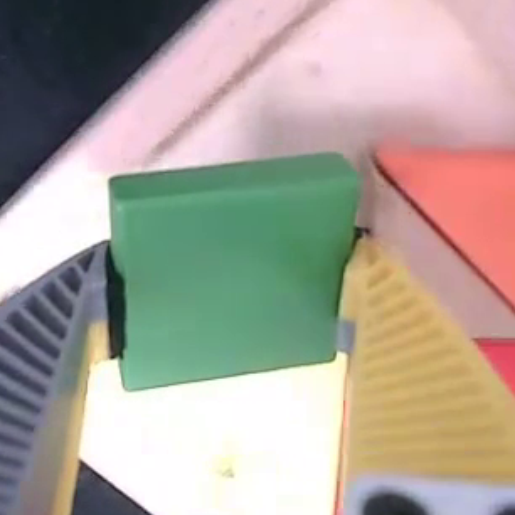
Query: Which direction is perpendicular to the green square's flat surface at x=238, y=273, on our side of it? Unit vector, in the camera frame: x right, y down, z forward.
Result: (0.22, 0.56, -0.80)
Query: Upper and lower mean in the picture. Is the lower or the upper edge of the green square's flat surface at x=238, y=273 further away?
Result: the lower edge
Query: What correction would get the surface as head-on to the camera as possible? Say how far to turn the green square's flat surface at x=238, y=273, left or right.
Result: turn it 14° left
